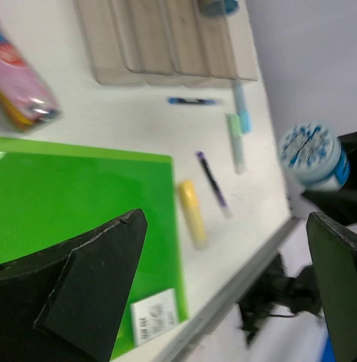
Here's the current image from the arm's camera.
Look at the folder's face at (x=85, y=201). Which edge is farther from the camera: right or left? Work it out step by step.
Normal (right, down, forward): x=0.71, y=-0.10, z=-0.70
Result: Right.
